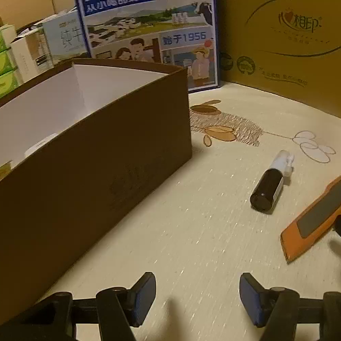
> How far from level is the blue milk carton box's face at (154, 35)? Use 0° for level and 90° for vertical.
88°.
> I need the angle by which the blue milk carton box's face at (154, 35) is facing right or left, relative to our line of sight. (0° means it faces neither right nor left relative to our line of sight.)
11° right.
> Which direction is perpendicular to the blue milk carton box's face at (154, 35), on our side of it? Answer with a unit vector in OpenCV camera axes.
(0.26, 0.59, -0.77)
